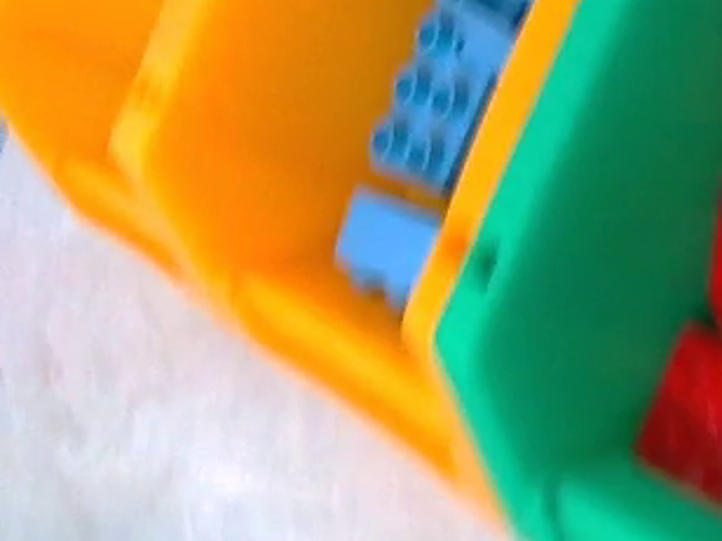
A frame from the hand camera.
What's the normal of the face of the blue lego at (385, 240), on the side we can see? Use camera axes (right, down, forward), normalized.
(-0.76, -0.18, -0.62)
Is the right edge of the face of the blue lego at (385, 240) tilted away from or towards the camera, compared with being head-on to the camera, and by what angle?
Towards the camera by 50°.
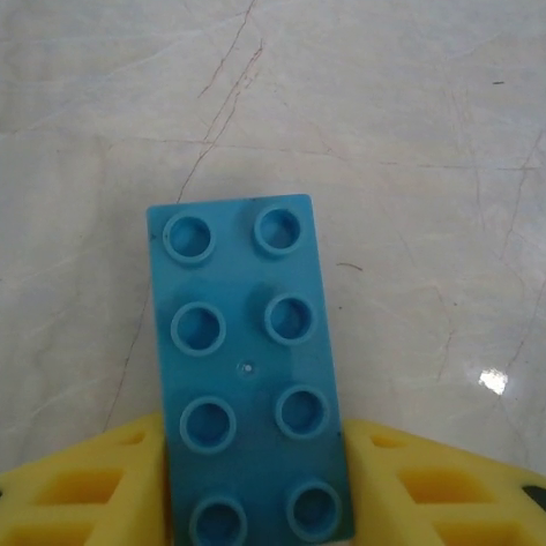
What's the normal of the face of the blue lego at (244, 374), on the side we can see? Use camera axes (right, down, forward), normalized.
(0.15, -0.15, -0.98)
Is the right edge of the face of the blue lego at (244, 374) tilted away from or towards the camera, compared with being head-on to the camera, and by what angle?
Away from the camera by 5°.
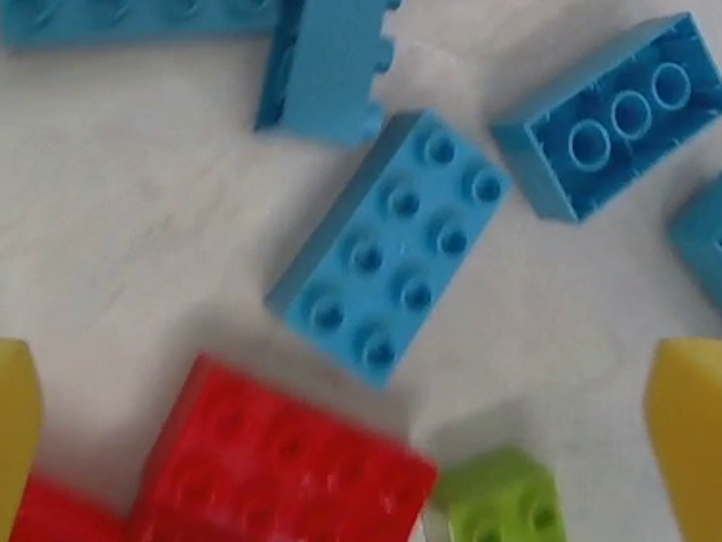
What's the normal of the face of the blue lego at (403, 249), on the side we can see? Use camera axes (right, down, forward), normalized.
(0.34, 0.16, -0.93)
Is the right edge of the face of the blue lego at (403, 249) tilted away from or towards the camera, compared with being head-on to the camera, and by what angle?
Away from the camera by 23°.
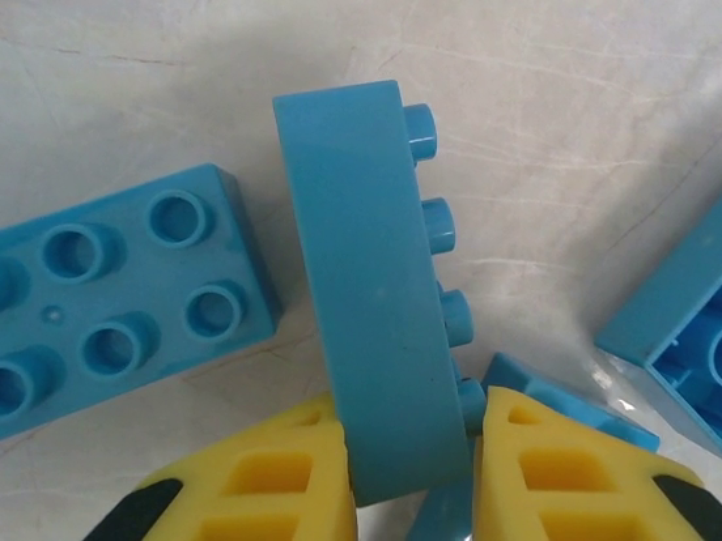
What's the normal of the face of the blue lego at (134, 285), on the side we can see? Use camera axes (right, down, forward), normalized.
(0.06, 0.12, -0.99)
